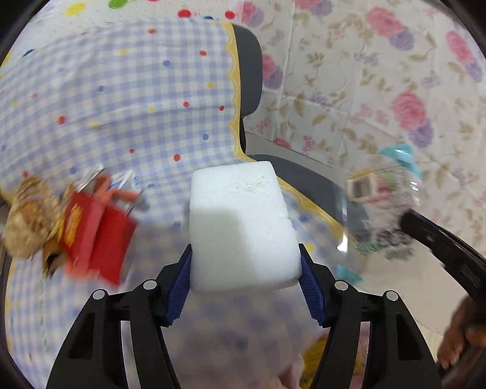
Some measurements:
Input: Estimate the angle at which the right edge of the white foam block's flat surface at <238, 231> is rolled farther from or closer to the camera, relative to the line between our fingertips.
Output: 2° closer to the camera
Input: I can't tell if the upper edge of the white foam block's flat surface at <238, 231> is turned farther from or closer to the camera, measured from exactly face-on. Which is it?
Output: farther from the camera
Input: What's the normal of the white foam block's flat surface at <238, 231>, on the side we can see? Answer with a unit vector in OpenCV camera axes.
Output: [-0.02, -0.65, -0.76]
